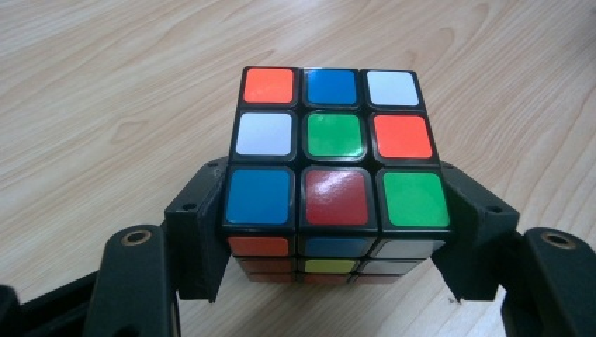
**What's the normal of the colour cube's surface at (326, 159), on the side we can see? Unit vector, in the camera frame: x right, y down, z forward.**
[0.02, -0.45, -0.89]

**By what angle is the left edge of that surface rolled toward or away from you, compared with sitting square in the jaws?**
1° toward me

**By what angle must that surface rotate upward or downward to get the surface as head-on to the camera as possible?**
turn it 29° downward

